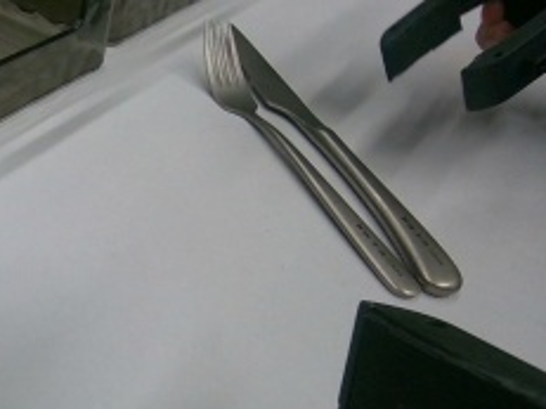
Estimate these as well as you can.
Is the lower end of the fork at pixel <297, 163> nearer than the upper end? Yes
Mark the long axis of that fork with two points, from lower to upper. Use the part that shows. <412, 296> and <190, 40>
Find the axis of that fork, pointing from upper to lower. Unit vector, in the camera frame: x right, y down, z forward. [0.47, 0.66, -0.58]
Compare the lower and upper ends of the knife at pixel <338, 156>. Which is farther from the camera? The upper end
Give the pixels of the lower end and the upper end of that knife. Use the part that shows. <462, 287> and <225, 38>
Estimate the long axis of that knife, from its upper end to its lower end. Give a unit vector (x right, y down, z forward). [0.46, 0.66, -0.60]
